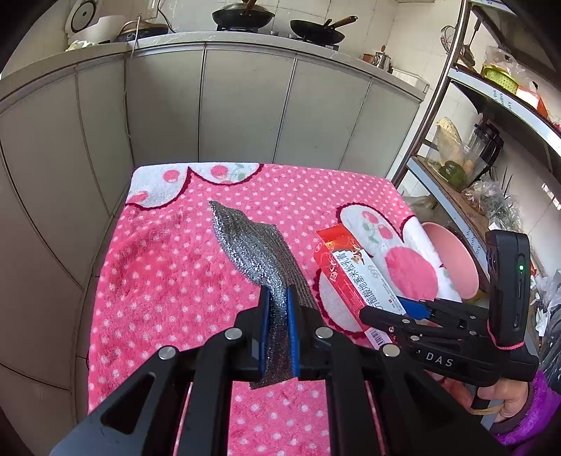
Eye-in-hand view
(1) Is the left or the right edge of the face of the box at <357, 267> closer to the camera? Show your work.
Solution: Normal (right, down, forward): (0.08, -0.70, -0.71)
Result: Left
